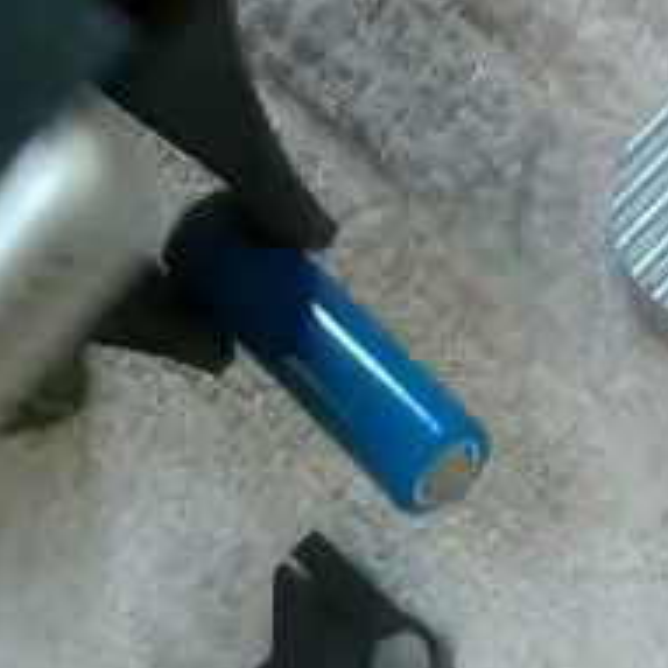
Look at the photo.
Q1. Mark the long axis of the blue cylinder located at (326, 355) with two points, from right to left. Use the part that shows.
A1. (471, 485) and (179, 223)

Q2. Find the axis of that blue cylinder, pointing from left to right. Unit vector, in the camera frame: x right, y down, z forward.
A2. x=0.67, y=0.59, z=-0.46

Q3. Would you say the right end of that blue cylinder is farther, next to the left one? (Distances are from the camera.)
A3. No.

